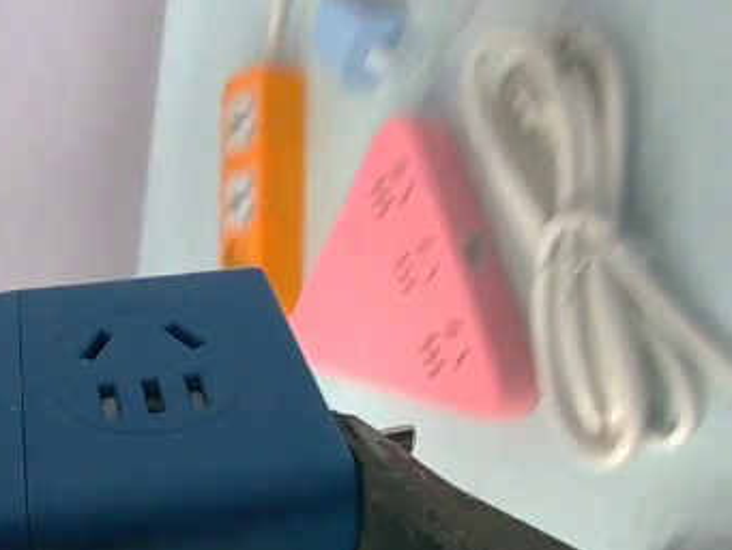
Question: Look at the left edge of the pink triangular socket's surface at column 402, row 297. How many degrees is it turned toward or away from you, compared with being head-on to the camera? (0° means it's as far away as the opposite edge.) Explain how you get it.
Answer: Normal (right, down, forward): [-0.69, -0.08, -0.72]
Result: 41 degrees away

